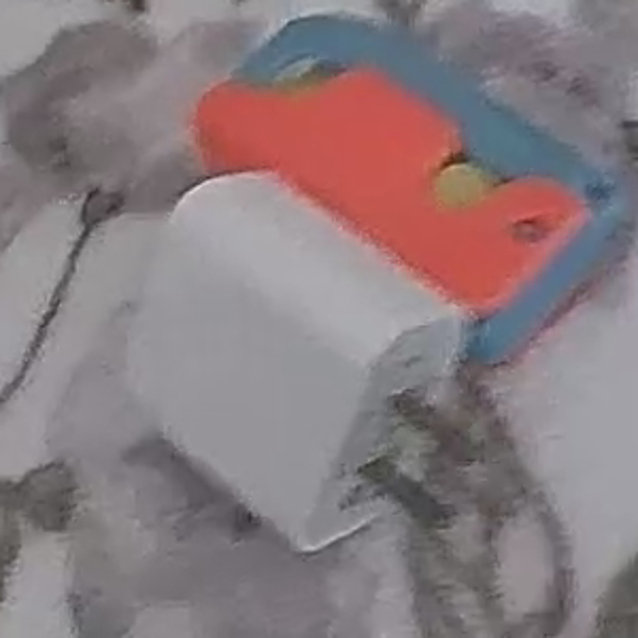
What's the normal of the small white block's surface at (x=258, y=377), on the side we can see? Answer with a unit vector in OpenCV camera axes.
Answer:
(-0.59, 0.18, -0.79)
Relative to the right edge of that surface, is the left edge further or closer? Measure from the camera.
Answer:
Further.
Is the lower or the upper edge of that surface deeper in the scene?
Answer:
The lower edge.
